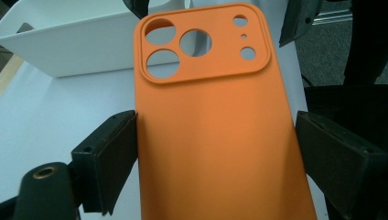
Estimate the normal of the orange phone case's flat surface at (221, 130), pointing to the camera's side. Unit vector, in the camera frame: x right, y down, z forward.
[-0.04, -0.25, -0.97]
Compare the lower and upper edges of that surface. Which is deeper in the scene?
Upper.
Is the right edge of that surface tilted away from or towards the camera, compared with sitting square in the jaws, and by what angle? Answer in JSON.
{"direction": "towards", "degrees": 2}
